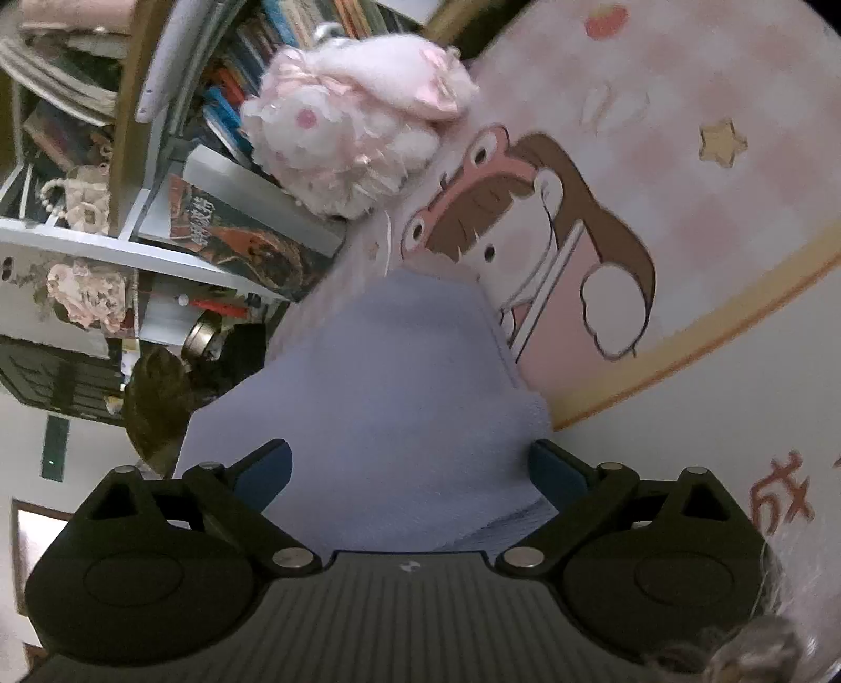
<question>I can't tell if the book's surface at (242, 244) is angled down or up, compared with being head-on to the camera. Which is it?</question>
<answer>down</answer>
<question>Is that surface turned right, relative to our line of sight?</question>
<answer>nope</answer>
